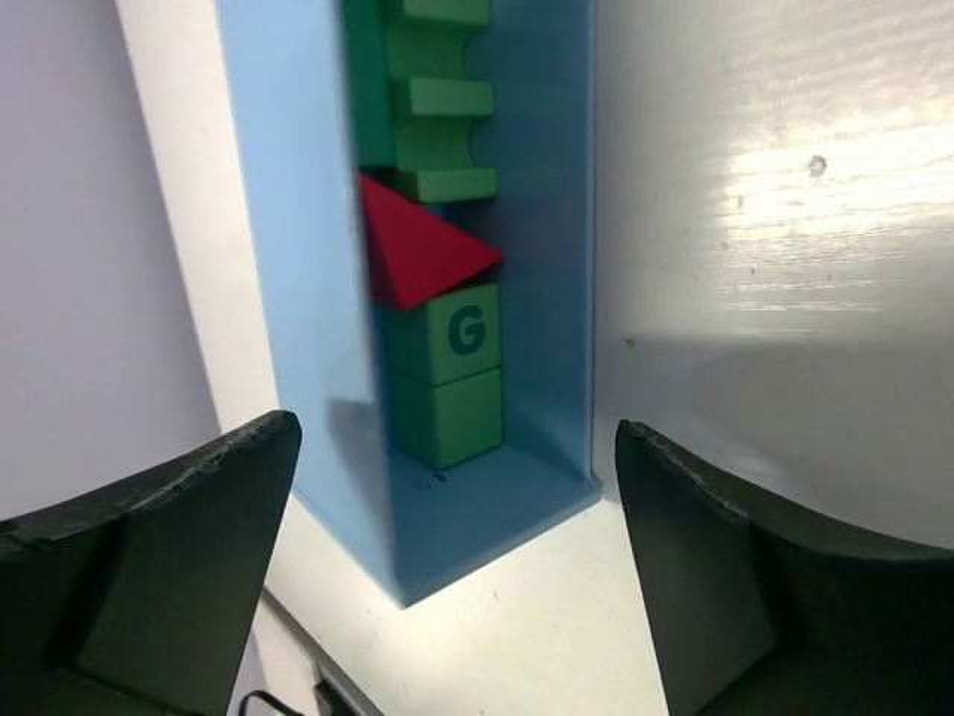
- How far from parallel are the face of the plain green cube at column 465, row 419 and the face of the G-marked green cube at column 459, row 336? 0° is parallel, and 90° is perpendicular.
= 2 deg
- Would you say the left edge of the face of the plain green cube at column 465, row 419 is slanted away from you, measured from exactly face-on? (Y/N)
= N
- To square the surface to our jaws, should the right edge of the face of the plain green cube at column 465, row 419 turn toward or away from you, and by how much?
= turn it 39 deg toward me
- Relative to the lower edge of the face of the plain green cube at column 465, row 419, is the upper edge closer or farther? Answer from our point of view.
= closer
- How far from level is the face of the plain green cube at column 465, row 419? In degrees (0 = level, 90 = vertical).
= 90 deg
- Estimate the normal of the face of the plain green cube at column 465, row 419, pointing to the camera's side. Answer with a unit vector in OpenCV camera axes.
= x=0.63, y=0.16, z=-0.76
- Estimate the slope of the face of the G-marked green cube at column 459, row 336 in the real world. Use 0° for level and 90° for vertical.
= 89 deg
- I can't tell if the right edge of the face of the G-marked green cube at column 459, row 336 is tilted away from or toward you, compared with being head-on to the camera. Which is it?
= away
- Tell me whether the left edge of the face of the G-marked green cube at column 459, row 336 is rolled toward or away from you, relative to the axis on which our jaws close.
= toward
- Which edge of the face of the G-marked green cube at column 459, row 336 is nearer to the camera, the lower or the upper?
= upper
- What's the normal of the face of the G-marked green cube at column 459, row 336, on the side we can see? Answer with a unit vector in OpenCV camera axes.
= x=0.65, y=0.18, z=-0.74
